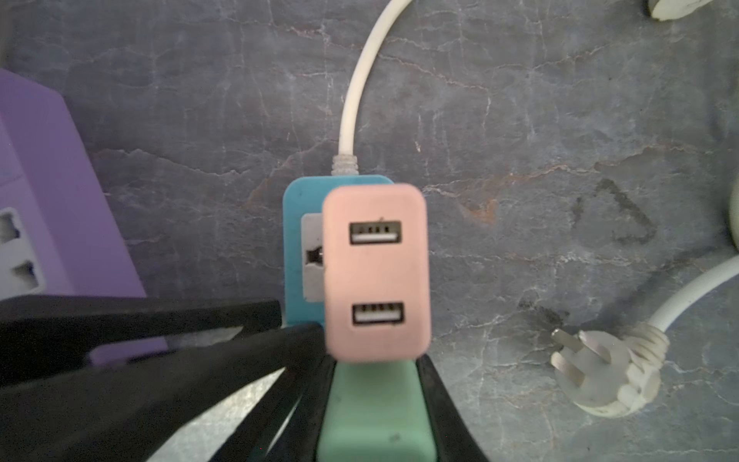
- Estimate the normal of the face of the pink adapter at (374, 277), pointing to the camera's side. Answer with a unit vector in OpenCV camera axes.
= [0.01, 0.02, -1.00]
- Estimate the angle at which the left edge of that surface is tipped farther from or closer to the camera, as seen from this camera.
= Closer by 2 degrees
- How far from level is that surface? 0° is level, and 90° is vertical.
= 1 degree
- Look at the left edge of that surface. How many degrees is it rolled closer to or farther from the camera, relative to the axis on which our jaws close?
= Closer by 1 degree
